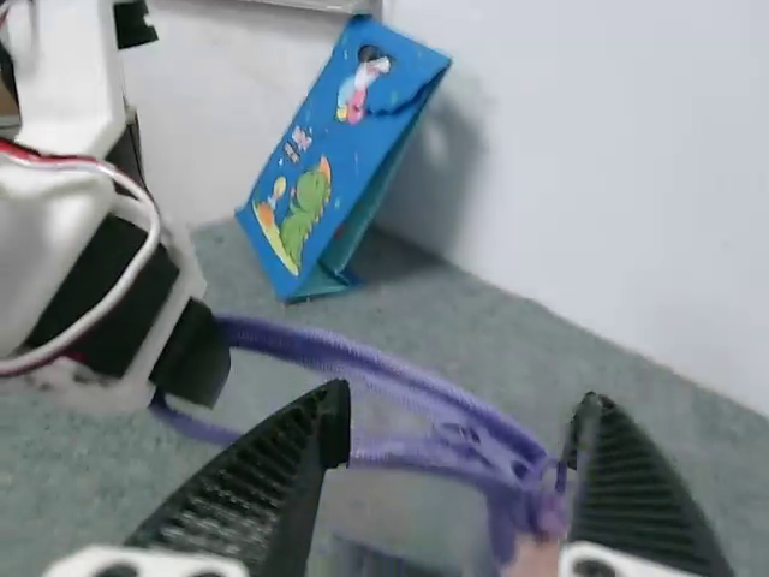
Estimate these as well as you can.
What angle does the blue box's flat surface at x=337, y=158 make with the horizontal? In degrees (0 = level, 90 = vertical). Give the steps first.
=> Normal (right, down, forward): [-0.71, -0.22, -0.67]
Up: [0.02, -0.84, -0.54]
Result: 58°
